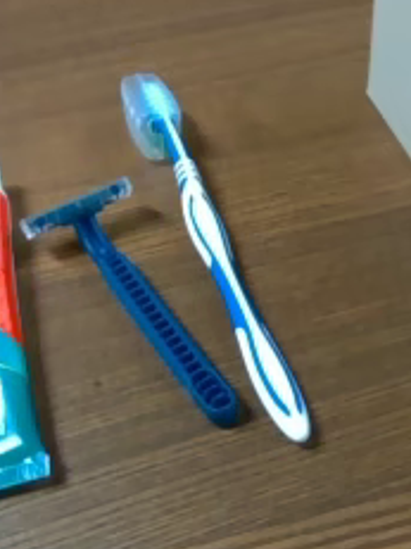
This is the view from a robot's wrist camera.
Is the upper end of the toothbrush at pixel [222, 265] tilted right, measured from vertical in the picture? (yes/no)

No.

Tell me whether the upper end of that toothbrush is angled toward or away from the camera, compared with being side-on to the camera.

Away.

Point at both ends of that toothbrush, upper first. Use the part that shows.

[135, 73] and [302, 443]

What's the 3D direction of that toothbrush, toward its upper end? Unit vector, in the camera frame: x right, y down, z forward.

x=-0.30, y=-0.72, z=0.63

